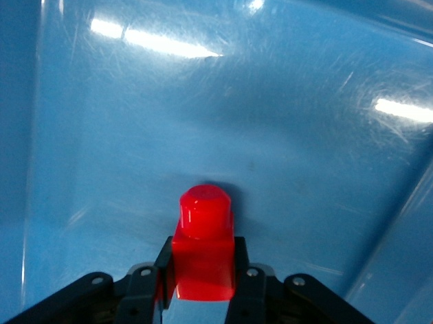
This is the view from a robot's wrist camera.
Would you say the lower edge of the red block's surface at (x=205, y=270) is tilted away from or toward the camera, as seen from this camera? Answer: away
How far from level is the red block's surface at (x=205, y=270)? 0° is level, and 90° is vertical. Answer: 10°
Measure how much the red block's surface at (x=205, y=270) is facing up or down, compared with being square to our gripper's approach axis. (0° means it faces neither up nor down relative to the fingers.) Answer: 5° down
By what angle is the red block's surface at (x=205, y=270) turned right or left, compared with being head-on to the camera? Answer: 4° left
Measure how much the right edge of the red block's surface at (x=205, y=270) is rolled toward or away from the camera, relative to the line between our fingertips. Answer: 0°
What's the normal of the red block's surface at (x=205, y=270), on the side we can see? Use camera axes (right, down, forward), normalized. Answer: (-0.03, 0.18, -0.98)
